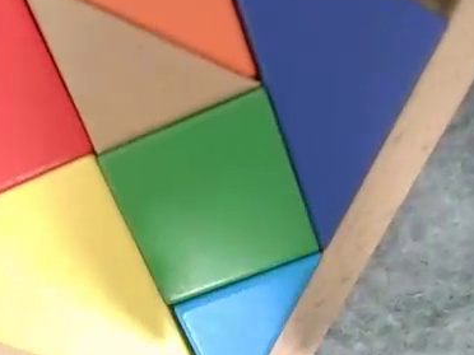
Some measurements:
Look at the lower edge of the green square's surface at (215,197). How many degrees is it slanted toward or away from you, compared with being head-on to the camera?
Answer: 16° away
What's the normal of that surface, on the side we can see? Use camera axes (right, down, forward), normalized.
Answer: (0.04, 0.24, -0.97)
